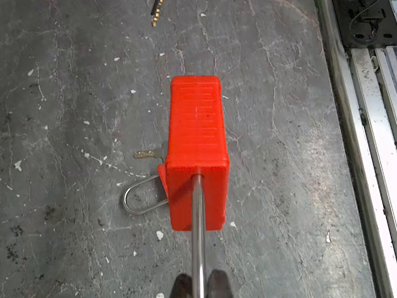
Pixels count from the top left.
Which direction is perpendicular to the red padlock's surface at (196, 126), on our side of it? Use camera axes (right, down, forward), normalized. x=-0.06, y=-0.60, z=-0.79
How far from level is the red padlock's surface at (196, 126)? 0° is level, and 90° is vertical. 16 degrees.
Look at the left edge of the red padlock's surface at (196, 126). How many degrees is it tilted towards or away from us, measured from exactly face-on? 5 degrees away.
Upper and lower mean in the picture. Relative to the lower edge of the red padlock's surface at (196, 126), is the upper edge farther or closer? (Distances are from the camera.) Farther.
